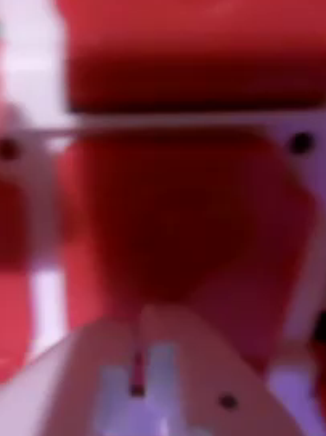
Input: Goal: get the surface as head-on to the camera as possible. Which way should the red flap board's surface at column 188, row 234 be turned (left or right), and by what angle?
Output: Turn it 6 deg left.
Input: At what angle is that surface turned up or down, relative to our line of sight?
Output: 32 deg down.
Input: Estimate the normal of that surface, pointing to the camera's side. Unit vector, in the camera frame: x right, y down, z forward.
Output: x=0.05, y=0.50, z=-0.87
